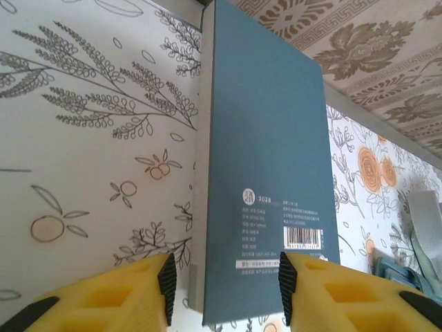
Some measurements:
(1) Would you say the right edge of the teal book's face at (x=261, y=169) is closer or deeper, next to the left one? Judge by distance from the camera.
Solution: deeper
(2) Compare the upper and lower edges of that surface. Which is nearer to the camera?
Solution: lower
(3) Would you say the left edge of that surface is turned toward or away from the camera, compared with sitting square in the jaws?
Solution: toward
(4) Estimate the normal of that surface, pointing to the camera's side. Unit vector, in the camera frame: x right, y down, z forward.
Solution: (0.58, -0.21, -0.78)
